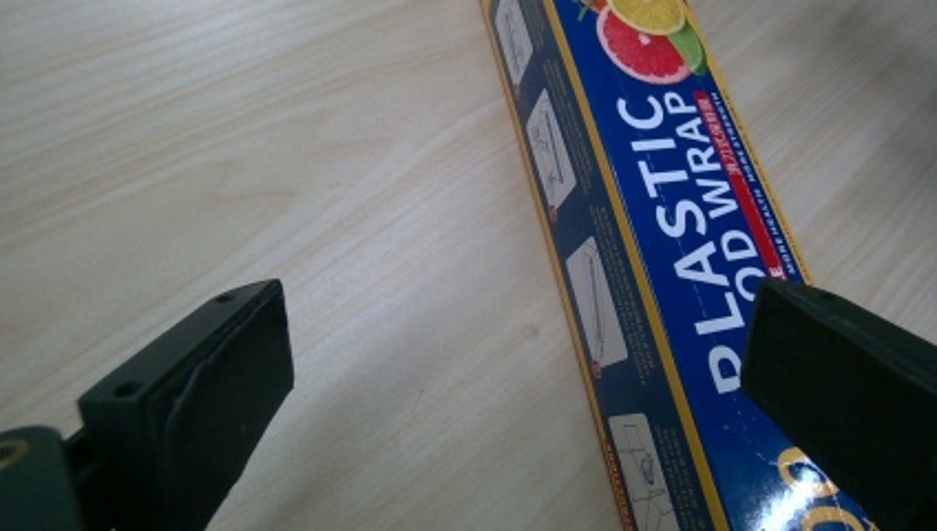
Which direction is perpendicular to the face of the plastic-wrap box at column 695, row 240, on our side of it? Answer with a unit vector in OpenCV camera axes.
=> [0.16, -0.34, -0.93]
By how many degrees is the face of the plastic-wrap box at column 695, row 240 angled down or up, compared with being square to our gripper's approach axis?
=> 37 deg up
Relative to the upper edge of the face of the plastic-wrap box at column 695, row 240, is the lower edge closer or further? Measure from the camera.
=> closer
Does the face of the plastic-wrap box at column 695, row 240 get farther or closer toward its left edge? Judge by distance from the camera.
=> closer
